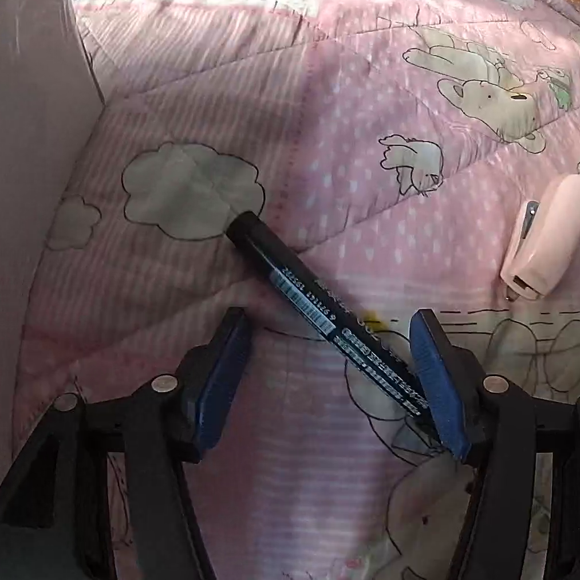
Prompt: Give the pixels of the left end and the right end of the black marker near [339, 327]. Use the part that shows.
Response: [234, 219] and [449, 428]

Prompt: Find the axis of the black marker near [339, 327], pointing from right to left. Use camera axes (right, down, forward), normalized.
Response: x=-0.69, y=-0.71, z=0.11

